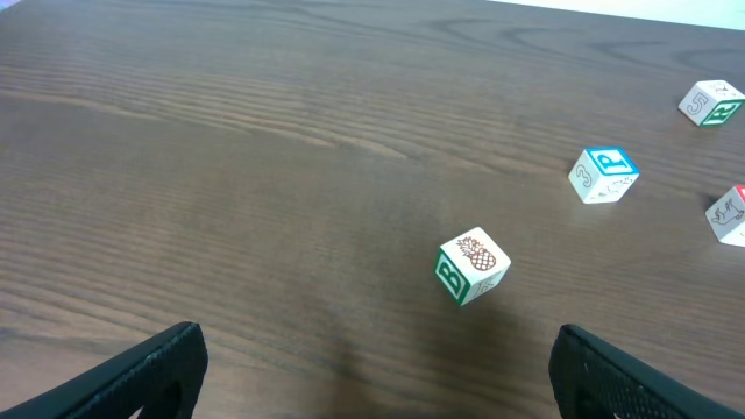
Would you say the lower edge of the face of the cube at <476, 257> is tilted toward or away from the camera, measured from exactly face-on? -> toward
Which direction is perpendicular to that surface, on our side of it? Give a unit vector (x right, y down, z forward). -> [0.02, -0.61, -0.79]
